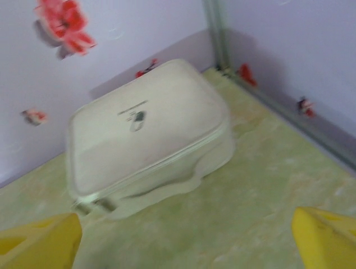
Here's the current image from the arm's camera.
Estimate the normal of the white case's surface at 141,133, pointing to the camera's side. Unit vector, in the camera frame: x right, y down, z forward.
x=-0.31, y=-0.62, z=-0.72

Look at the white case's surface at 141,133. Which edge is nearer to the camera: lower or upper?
the lower edge

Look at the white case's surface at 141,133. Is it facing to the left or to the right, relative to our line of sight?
to the left

